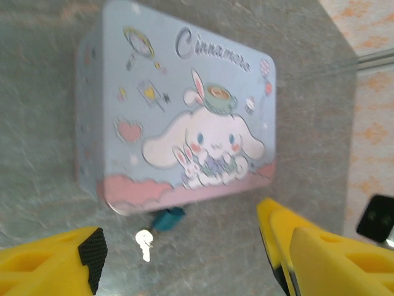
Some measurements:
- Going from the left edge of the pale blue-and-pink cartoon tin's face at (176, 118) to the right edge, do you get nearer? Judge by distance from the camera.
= Nope
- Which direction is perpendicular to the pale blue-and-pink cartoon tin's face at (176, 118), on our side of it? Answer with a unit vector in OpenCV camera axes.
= x=0.64, y=0.01, z=-0.77
